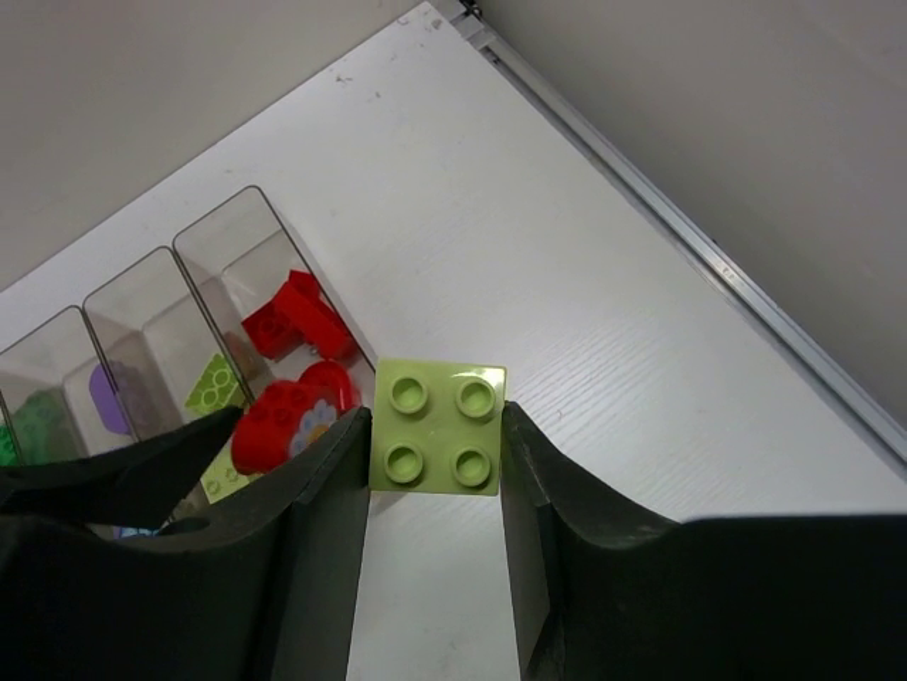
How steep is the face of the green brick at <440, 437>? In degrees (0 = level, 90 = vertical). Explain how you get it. Normal (right, down, forward): [0.02, -0.05, -1.00]
Up: [-0.17, -0.31, -0.94]
Result: 19°
